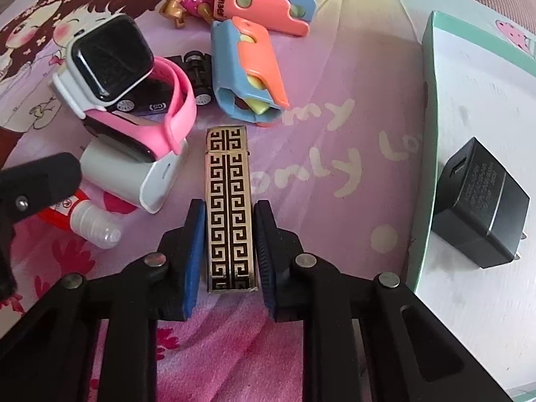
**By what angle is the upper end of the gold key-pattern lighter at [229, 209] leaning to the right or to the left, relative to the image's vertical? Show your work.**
Ends: upper [225, 125]; lower [233, 291]
Result: left by 3 degrees

